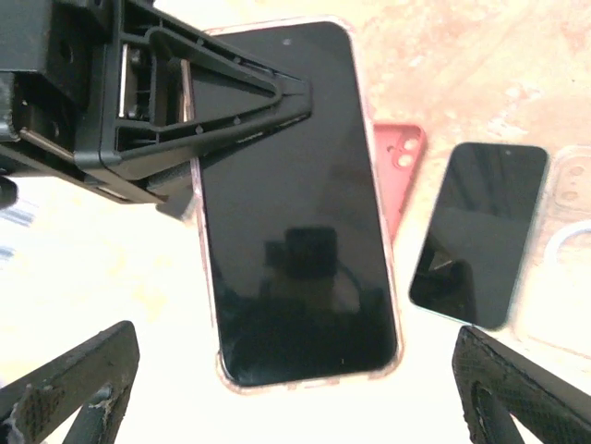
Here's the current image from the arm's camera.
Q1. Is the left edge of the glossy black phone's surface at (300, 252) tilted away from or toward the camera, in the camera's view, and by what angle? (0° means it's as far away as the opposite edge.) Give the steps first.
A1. Normal (right, down, forward): x=-0.04, y=-0.09, z=-1.00
Result: Away by 2 deg

